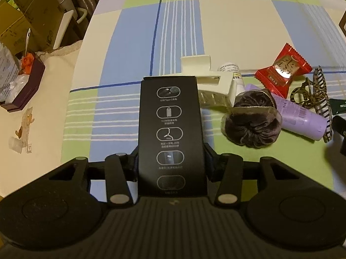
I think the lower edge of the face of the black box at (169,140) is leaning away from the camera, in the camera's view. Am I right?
No
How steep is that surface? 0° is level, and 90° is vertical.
6°
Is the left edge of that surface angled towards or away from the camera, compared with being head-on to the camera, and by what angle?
Away by 2°
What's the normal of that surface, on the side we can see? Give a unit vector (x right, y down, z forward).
x=-0.02, y=-0.27, z=-0.96
